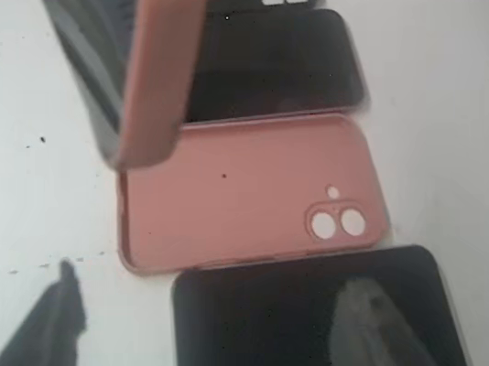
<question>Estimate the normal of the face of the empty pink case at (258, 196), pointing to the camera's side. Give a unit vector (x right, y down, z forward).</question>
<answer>(0.13, -0.33, -0.93)</answer>
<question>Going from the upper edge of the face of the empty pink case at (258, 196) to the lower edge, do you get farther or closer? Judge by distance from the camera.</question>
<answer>Closer</answer>
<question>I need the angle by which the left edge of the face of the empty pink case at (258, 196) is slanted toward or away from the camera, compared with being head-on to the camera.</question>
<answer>9° toward</answer>
